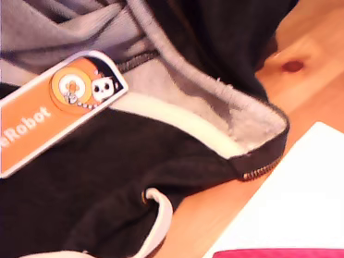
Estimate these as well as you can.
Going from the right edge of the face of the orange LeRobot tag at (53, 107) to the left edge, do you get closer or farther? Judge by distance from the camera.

Closer

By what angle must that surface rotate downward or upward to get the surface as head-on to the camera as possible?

Turn it up by 10 deg

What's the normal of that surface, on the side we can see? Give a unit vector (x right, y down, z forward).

(0.48, 0.21, -0.85)

